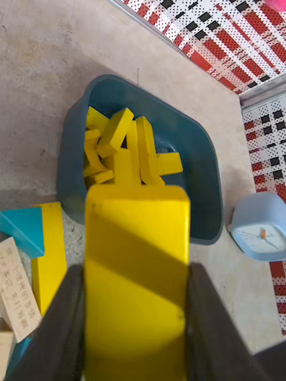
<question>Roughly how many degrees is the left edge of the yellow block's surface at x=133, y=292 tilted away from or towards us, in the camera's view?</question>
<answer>1 degree towards</answer>
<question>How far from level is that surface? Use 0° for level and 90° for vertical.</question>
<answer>50 degrees</answer>
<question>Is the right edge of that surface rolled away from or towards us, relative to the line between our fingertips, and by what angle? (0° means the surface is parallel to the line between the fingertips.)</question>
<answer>1 degree away</answer>
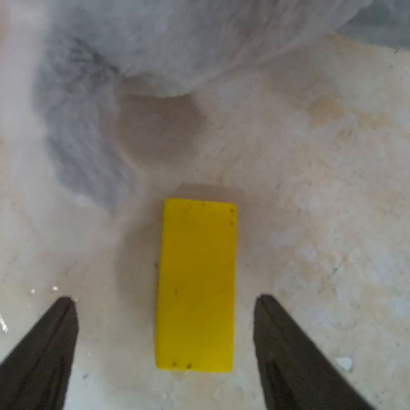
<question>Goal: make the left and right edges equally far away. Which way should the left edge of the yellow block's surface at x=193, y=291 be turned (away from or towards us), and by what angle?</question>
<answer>Turn it 11 degrees away from us</answer>
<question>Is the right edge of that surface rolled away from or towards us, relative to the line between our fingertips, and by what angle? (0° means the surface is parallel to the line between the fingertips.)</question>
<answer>5 degrees away</answer>
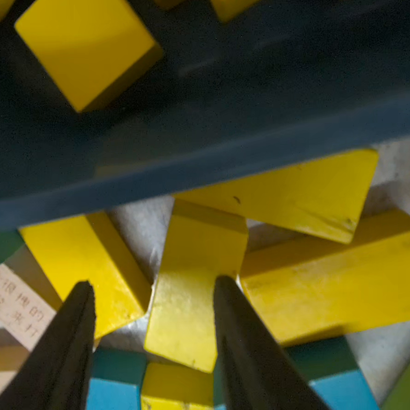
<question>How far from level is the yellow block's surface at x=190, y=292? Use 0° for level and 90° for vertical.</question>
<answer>1 degree</answer>
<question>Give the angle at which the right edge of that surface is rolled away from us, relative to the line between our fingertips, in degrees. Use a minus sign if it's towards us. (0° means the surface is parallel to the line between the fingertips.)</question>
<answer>-10</answer>
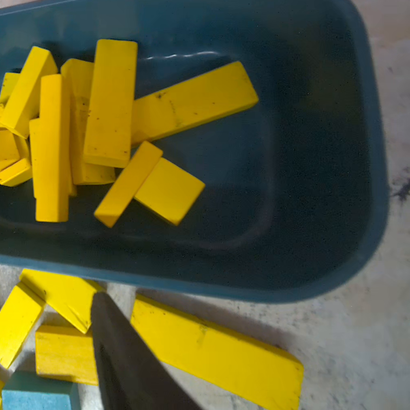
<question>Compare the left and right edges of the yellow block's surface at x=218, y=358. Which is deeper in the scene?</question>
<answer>Right</answer>
